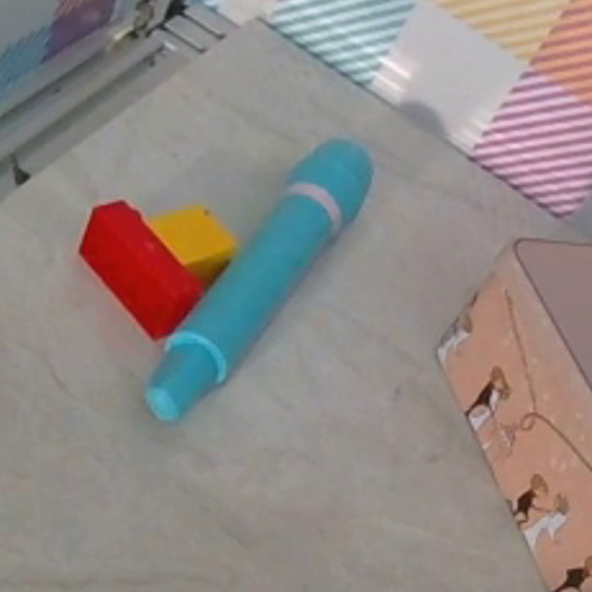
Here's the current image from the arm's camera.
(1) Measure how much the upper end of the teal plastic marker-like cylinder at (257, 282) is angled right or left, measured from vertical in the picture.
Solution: 37° right
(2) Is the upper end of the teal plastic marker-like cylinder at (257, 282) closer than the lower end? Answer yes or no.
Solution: no
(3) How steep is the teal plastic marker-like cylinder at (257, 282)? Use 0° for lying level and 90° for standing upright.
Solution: 4°
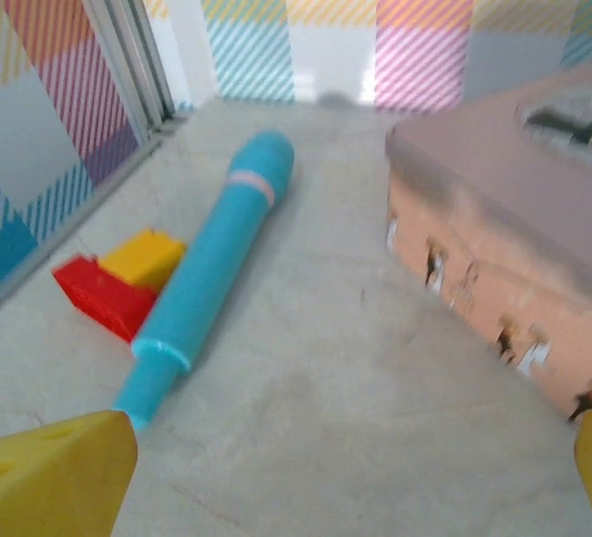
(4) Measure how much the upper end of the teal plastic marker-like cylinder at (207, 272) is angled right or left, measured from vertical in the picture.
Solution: 27° right
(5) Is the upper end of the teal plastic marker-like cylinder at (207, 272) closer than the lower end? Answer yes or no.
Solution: no
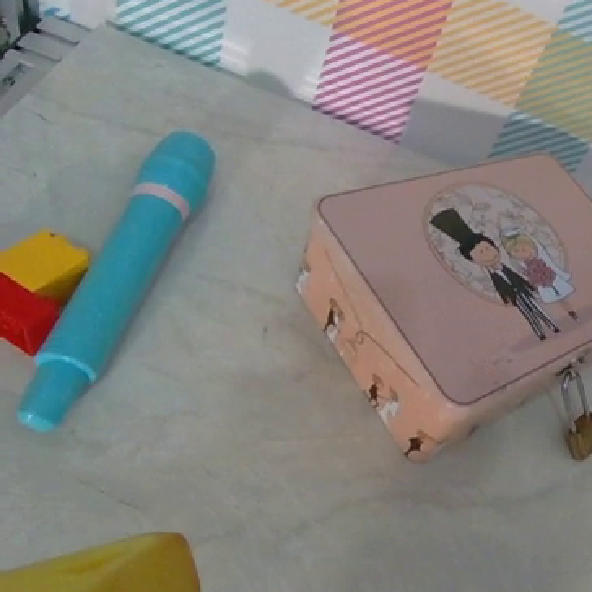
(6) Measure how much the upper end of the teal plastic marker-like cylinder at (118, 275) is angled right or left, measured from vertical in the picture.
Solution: 28° right
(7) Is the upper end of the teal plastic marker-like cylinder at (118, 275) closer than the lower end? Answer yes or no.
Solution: no
